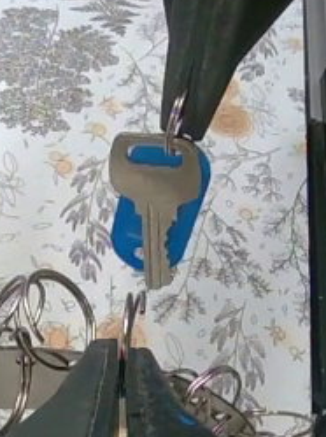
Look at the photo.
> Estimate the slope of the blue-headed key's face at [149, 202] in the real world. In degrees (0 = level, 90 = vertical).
82°
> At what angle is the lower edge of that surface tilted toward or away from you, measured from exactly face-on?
Away from me by 37°
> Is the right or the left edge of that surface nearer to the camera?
The right edge
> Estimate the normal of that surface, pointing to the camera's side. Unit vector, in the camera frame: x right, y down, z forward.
(-0.17, 0.61, -0.78)
